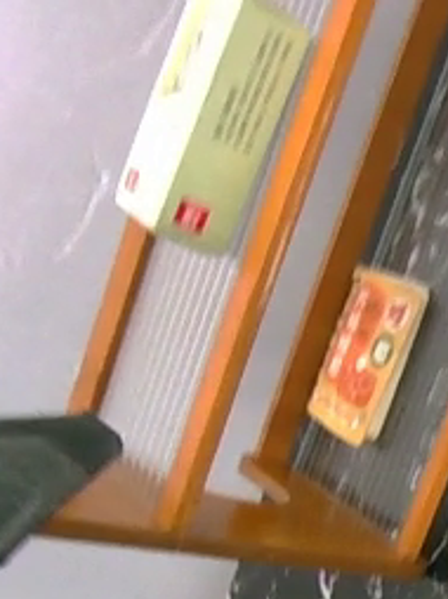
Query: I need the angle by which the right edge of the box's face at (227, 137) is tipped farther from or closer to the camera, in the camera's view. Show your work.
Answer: Normal (right, down, forward): (0.30, 0.29, -0.91)
Result: farther from the camera by 18°
